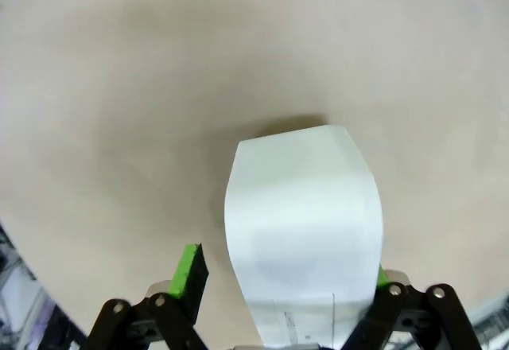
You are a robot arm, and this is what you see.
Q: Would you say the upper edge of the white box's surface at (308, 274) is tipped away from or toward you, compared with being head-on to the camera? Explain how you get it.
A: Normal (right, down, forward): (-0.06, 0.42, -0.91)
Result: Toward me
